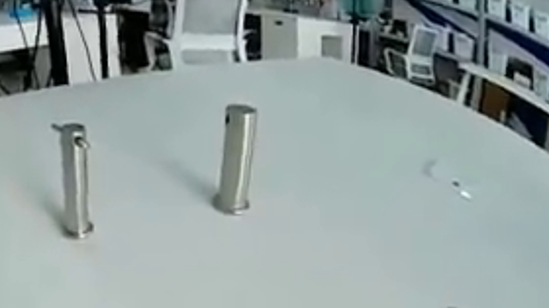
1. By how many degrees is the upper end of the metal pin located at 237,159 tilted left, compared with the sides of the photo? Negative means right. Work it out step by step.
Ends: upper 242,104; lower 229,213
Result: -7
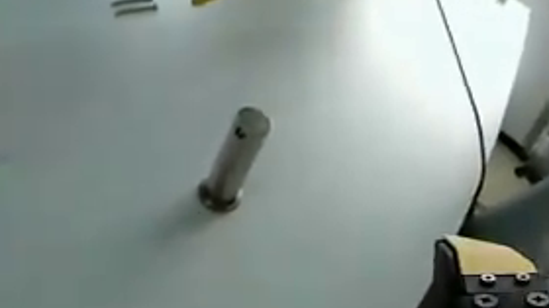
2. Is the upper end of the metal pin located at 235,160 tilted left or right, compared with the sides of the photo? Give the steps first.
Ends: upper 259,110; lower 211,209
Result: Right.
